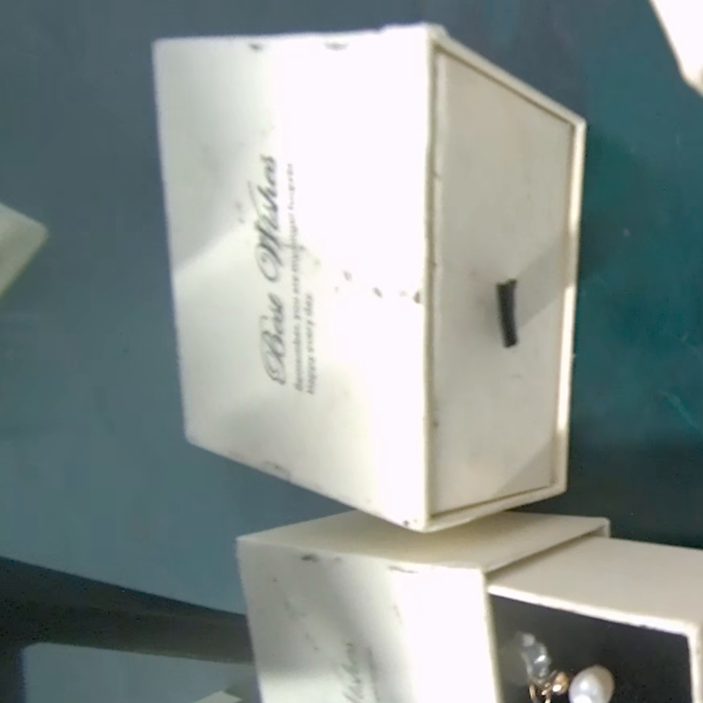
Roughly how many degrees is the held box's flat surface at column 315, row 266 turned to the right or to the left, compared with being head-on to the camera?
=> Left by 59°
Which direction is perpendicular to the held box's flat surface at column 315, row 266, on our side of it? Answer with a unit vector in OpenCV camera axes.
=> x=-0.84, y=0.03, z=-0.54
